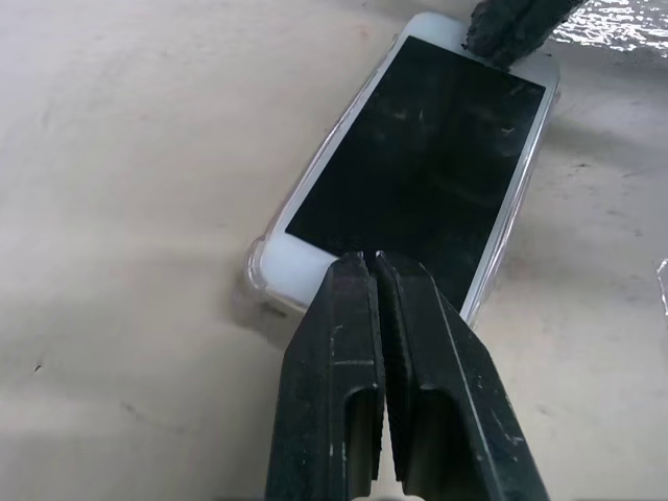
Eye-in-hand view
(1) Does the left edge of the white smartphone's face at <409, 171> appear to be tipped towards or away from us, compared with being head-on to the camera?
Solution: towards
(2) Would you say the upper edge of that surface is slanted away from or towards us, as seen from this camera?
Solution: away
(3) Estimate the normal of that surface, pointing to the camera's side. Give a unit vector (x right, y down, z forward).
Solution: [0.11, -0.41, -0.90]
